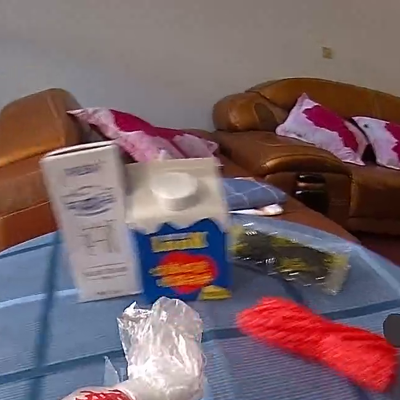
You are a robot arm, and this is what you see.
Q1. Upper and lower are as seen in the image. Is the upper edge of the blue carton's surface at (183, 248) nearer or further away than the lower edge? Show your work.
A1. Normal (right, down, forward): [0.14, 0.27, -0.95]
Result: Nearer.

